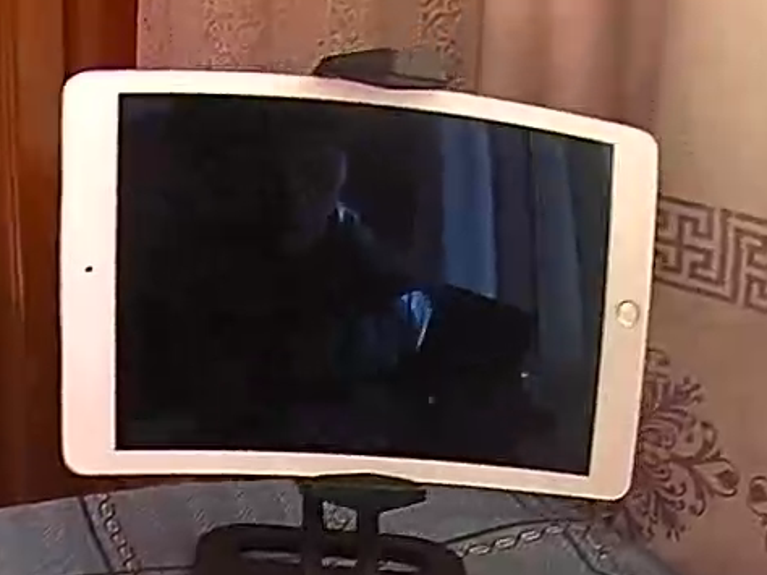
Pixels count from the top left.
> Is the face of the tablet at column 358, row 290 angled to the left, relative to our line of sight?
no
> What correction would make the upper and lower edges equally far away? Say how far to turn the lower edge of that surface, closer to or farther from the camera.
turn it 1° farther from the camera
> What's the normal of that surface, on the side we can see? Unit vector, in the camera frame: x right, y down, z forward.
[0.21, -0.02, -0.98]
